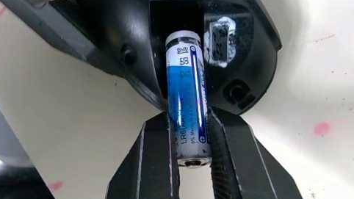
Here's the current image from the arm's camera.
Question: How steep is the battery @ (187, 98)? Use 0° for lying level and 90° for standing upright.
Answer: 25 degrees

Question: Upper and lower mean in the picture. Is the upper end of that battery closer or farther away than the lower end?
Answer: farther away

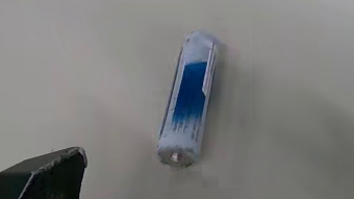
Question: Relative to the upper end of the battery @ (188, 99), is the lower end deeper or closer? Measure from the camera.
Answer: closer

